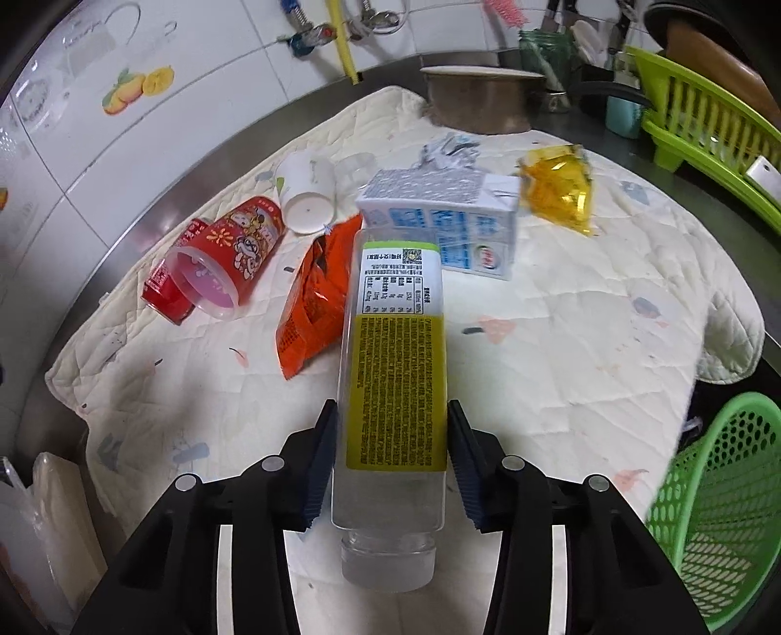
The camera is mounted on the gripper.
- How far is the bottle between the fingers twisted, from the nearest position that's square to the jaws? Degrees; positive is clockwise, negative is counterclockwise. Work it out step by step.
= Ends: upper (x=395, y=228); lower (x=387, y=591)
Axis, lower to upper (right, down, forward): (0.02, -0.91, 0.41)
Fingers: (-0.01, -0.21, 0.98)
Result: 1
